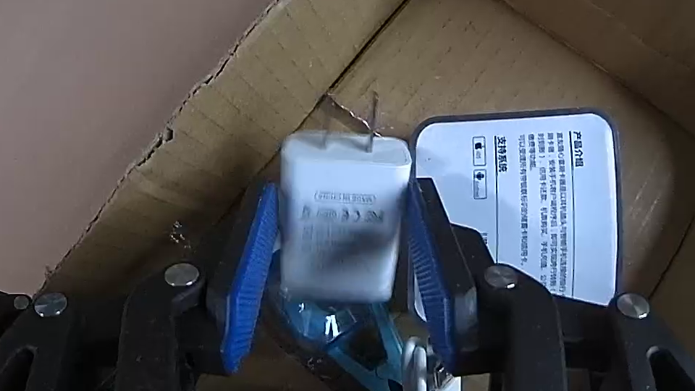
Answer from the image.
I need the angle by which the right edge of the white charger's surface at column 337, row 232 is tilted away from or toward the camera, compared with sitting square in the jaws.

1 degree toward the camera

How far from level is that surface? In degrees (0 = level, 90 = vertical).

27 degrees

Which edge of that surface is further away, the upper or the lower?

the lower edge

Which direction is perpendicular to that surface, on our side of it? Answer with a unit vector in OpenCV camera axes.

[0.00, 0.31, -0.95]

